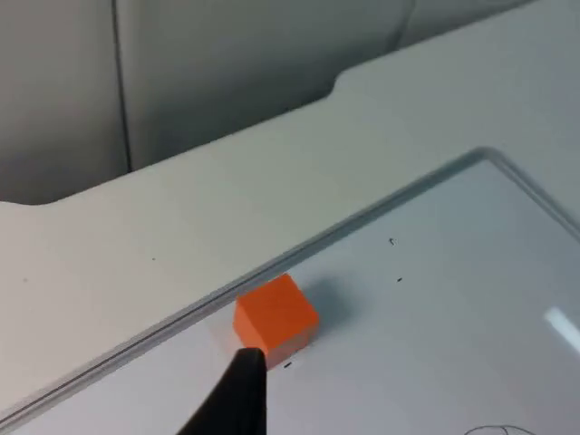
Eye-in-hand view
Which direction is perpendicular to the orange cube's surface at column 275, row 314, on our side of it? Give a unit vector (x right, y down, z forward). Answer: (0.14, -0.59, -0.79)
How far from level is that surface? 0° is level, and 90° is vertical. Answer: 1°
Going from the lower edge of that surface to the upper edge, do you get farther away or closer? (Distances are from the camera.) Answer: farther away
